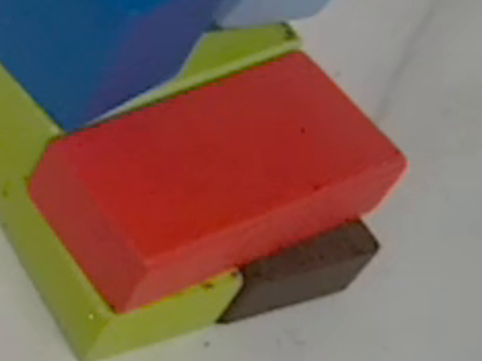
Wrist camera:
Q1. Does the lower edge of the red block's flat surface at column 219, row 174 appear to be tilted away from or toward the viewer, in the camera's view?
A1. Toward the viewer.

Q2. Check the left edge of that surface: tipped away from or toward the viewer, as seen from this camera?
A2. Toward the viewer.

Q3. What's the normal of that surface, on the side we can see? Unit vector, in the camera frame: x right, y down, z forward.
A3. (0.38, -0.59, -0.72)

